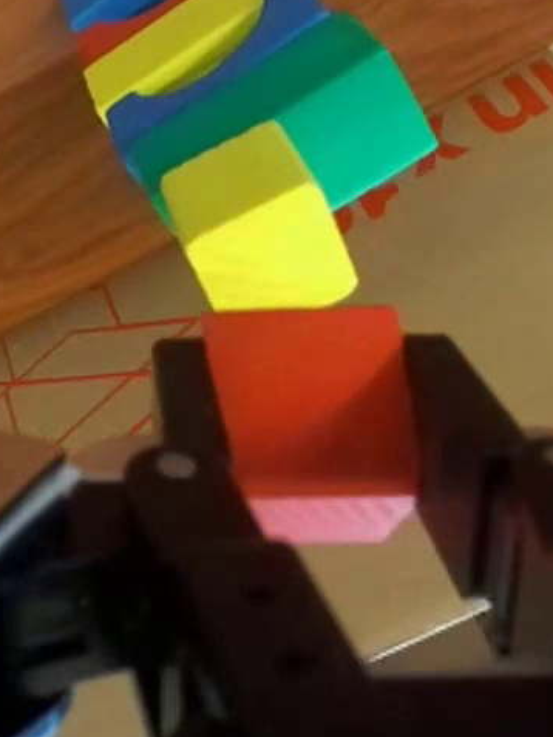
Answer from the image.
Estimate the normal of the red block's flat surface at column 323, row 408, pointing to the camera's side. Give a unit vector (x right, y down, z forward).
x=0.14, y=-0.43, z=-0.89
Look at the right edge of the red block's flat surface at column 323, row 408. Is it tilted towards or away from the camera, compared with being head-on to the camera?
away
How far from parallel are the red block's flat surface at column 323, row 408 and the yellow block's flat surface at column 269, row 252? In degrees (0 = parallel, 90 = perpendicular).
59°
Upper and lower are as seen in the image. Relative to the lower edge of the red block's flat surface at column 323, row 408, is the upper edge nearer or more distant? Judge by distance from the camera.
more distant
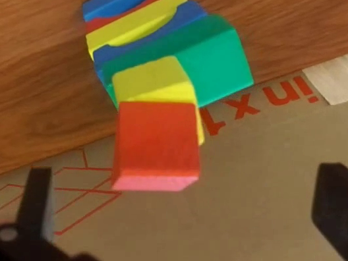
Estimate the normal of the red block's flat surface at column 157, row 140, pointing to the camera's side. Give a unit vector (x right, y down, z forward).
x=0.03, y=-0.57, z=-0.82
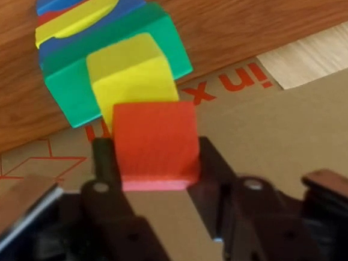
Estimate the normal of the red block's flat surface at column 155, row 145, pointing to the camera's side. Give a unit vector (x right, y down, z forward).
x=0.11, y=-0.36, z=-0.93
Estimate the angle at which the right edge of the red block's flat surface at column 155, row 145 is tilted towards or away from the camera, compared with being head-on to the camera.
away by 5°
